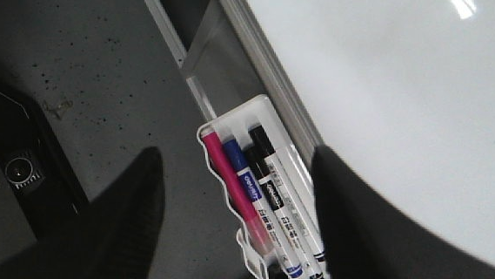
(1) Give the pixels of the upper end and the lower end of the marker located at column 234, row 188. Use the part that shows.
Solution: column 203, row 129 and column 268, row 252
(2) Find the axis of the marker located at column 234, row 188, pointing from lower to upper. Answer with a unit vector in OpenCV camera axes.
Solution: (-0.48, -0.88, -0.03)
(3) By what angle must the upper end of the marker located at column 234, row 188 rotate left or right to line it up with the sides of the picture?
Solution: turn it right by 28 degrees
